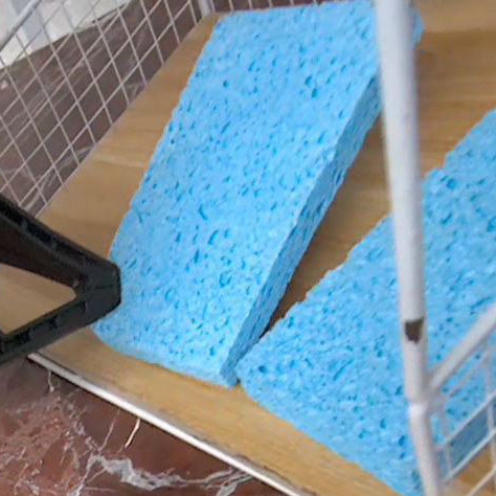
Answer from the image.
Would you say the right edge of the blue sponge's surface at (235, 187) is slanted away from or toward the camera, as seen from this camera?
toward

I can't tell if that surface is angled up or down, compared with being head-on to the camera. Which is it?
up

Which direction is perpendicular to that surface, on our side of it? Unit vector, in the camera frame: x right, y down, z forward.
(-0.41, -0.47, -0.79)

